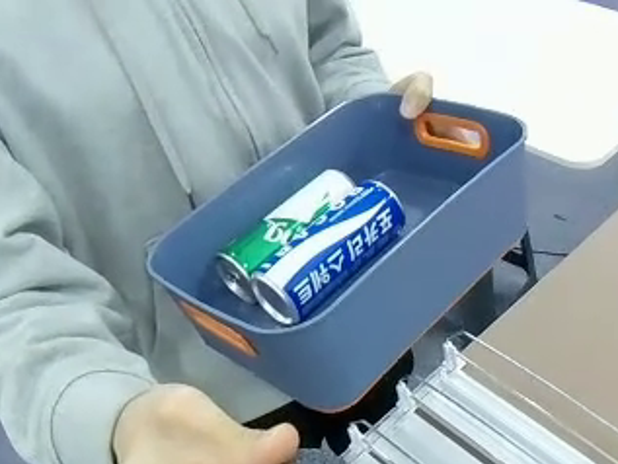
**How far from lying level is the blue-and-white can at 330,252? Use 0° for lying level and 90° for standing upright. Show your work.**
Ends: left 265,310; right 396,195
Axis, right to left (right, down, forward): (-0.69, 0.60, -0.42)
Up: (-0.24, -0.75, -0.62)
Result: 1 deg

